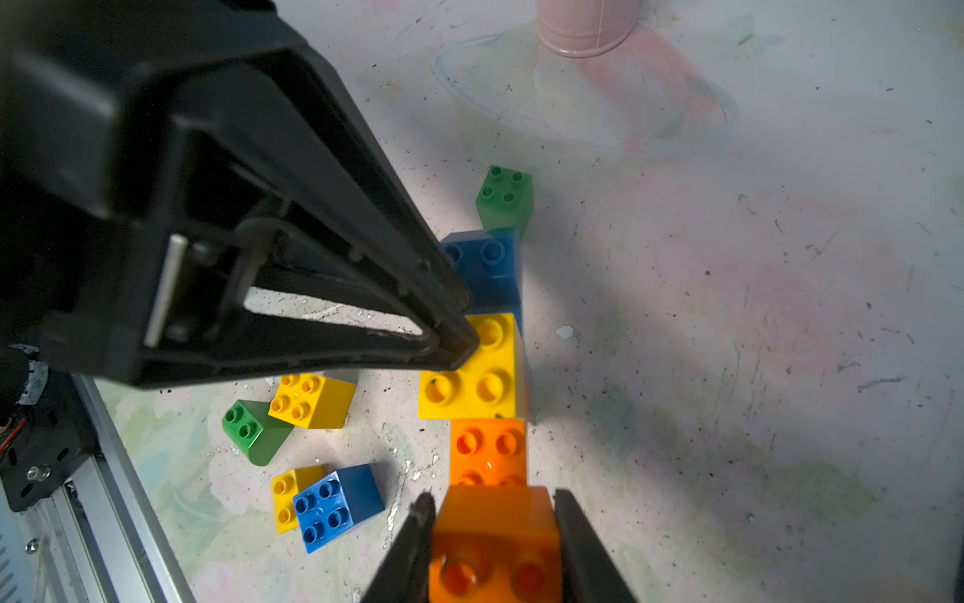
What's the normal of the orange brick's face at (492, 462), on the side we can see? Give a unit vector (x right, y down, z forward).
(-0.10, -0.33, -0.94)

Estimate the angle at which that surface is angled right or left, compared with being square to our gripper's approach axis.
left by 7 deg

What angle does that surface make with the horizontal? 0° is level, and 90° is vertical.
4 deg

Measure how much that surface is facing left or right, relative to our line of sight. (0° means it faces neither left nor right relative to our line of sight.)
left by 4 deg

